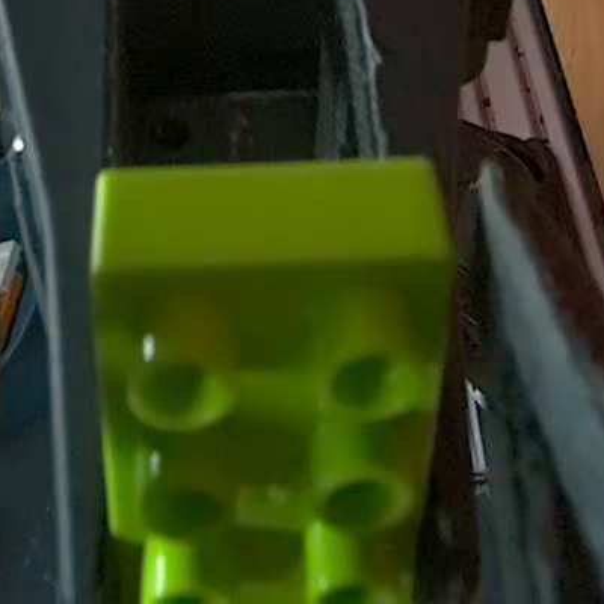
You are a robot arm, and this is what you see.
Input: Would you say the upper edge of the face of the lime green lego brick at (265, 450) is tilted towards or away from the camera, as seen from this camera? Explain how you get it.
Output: Normal (right, down, forward): [0.06, 0.75, -0.66]
Result: Towards the camera.
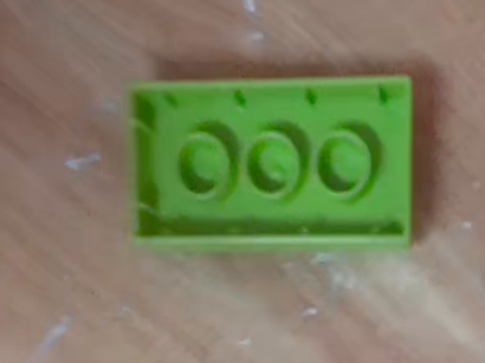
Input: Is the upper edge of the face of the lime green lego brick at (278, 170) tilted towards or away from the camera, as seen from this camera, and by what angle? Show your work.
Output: Normal (right, down, forward): [-0.29, -0.20, -0.94]
Result: 13 degrees away from the camera.
